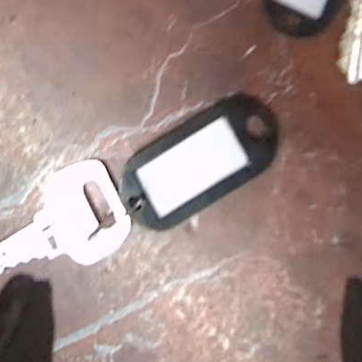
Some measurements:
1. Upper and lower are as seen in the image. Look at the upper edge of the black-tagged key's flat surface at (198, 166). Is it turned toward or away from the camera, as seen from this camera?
toward the camera
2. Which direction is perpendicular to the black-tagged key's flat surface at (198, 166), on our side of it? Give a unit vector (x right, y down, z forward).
x=-0.12, y=0.29, z=-0.95
